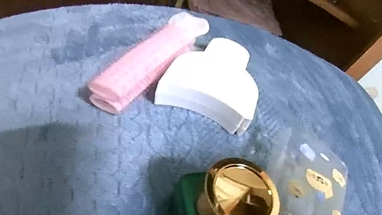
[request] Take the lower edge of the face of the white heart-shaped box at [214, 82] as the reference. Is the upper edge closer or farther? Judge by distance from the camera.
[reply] farther
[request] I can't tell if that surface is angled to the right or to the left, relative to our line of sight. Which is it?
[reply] to the right
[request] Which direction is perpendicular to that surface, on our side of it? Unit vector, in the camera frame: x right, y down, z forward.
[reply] [0.27, -0.63, -0.73]
